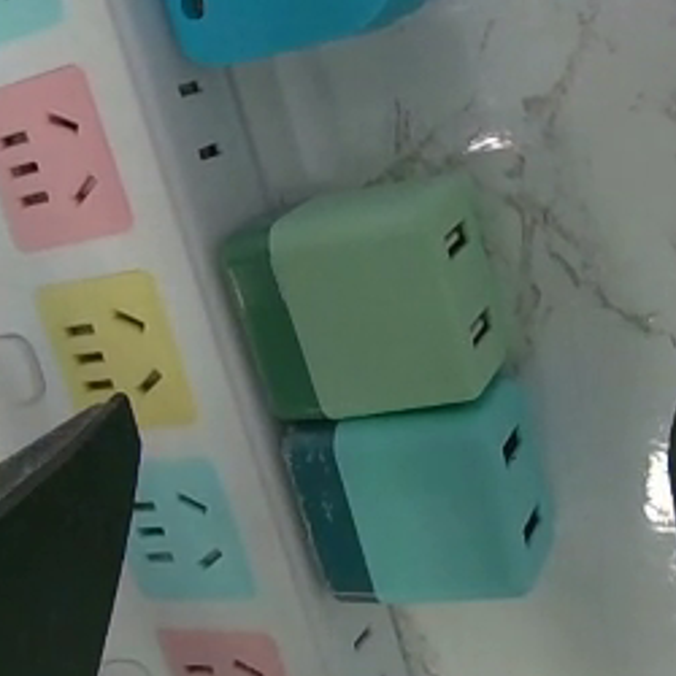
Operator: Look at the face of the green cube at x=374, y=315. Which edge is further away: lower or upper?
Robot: Lower
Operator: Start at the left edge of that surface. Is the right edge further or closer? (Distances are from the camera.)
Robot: Closer
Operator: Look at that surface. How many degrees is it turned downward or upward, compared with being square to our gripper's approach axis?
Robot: 29° up
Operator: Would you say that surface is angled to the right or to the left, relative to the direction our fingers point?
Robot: Left
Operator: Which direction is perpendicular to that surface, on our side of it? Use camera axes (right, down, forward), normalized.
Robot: x=-0.35, y=0.38, z=-0.86
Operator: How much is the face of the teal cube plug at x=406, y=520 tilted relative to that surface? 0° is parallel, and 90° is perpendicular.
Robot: 4°
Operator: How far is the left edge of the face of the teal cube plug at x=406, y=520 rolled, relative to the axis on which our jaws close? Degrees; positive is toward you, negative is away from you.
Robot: -20
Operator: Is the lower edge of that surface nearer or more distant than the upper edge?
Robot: More distant
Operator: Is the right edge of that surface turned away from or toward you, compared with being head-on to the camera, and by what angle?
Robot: 24° toward
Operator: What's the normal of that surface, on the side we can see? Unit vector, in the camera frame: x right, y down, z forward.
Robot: x=-0.41, y=0.35, z=-0.84
